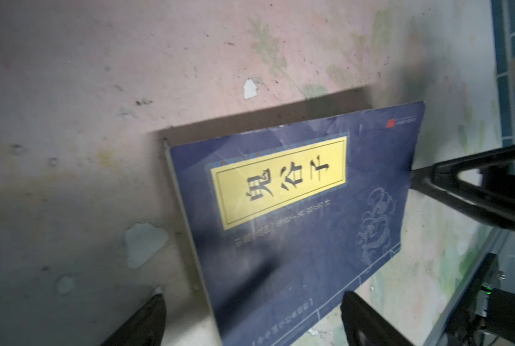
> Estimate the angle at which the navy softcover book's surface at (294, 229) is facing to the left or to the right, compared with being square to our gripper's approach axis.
right by 29°
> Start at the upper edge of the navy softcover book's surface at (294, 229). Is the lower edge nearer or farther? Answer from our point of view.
farther
